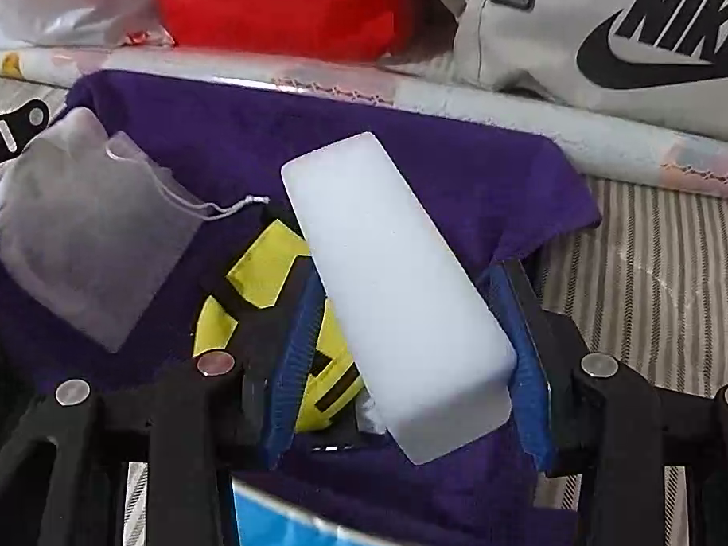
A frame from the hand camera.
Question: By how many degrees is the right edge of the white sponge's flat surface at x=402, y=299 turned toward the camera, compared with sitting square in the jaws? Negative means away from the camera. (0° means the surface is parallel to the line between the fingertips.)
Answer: 7

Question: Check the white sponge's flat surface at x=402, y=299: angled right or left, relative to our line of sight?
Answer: left

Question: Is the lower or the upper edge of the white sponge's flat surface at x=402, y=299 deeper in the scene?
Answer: the upper edge

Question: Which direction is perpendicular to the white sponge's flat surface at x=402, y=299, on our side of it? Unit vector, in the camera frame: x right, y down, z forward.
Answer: [-0.19, -0.49, -0.85]

